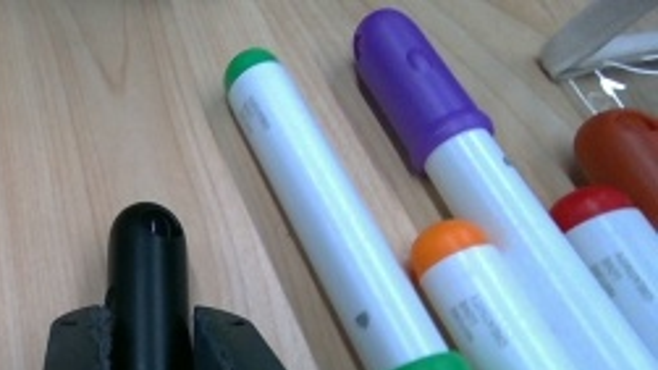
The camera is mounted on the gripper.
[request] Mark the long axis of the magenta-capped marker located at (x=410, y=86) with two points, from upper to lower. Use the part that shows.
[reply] (x=365, y=19) and (x=455, y=154)
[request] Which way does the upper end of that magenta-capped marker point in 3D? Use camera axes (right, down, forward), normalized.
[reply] [-0.40, -0.76, 0.51]
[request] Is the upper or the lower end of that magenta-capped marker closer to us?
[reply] The lower end.
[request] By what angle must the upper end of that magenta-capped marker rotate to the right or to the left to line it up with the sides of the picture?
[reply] Turn it 34 deg to the right.
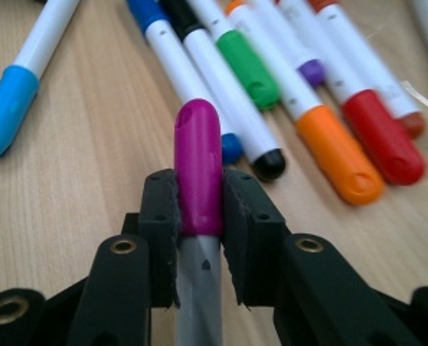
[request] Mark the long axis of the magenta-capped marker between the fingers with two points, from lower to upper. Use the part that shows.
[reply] (x=203, y=236) and (x=195, y=98)
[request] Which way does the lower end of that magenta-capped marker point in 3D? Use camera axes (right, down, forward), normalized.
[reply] [0.07, 0.92, -0.39]
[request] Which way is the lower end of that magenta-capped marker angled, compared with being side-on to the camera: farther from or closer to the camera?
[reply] Closer to the camera.
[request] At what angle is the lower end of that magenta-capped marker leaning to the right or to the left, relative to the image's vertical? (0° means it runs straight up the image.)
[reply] 3 deg to the right.
